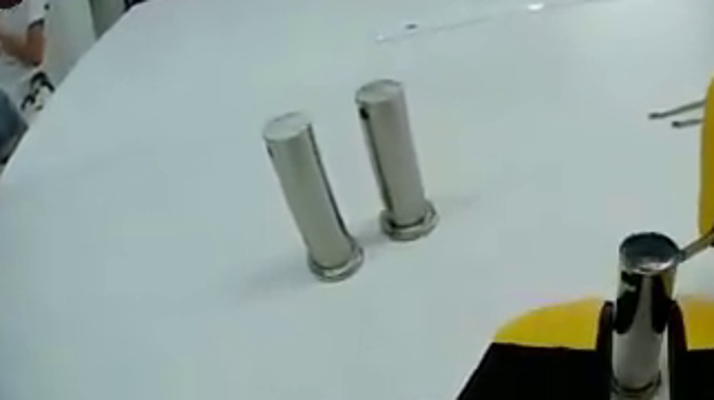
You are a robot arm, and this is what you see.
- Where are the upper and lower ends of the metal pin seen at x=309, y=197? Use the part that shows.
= x=283, y=114 and x=343, y=278
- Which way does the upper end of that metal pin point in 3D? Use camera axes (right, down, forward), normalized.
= (-0.24, -0.78, -0.57)
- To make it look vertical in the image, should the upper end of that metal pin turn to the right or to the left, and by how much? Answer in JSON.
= {"turn": "right", "degrees": 20}
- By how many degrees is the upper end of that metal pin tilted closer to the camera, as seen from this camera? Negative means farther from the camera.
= 34
